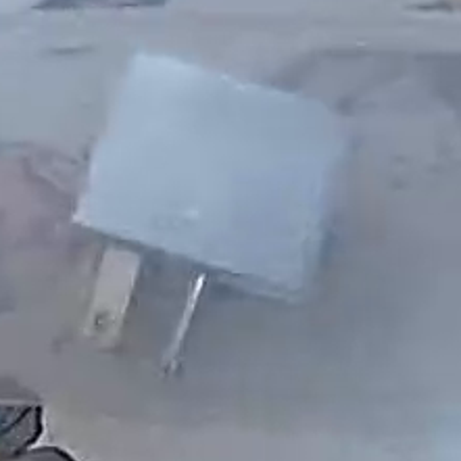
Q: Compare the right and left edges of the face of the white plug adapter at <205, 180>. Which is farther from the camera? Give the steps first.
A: Normal (right, down, forward): [-0.18, 0.68, -0.71]
Result: Left.
